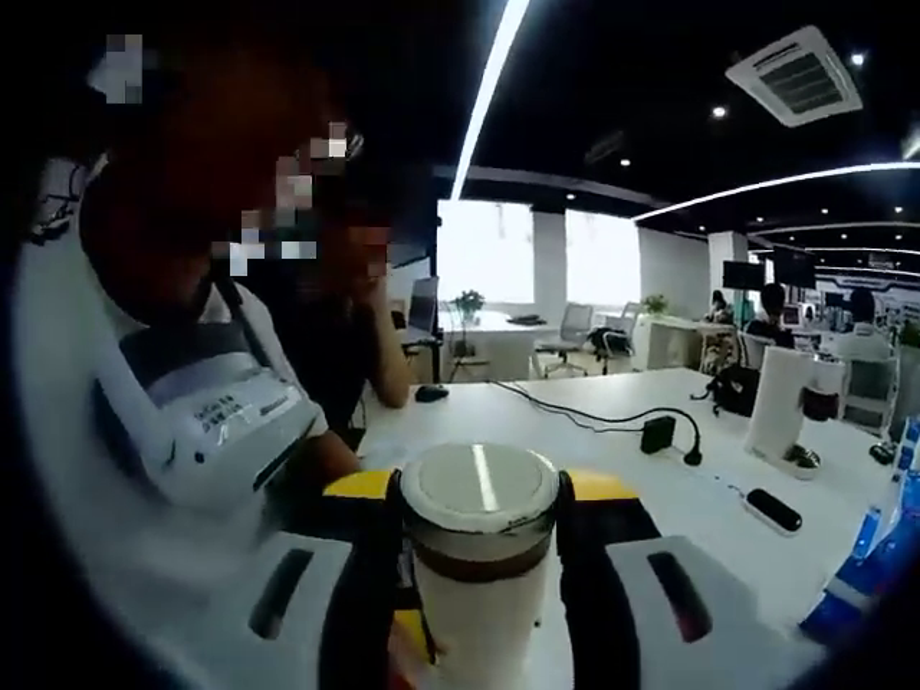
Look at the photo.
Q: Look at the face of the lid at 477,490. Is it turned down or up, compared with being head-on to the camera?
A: up
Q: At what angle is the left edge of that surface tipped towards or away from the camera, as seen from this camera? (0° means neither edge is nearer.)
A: 0°
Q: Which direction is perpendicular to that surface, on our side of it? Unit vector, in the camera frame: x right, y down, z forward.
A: [-0.01, -0.96, -0.26]
